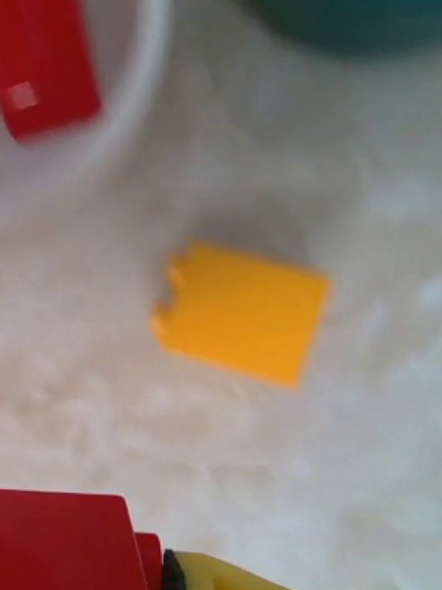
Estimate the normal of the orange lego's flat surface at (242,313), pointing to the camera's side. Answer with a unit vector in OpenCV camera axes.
(0.01, -0.02, -1.00)
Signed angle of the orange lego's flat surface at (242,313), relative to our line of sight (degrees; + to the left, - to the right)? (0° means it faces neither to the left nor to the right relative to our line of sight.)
-2
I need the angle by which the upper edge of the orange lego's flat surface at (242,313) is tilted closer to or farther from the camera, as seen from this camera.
0 deg
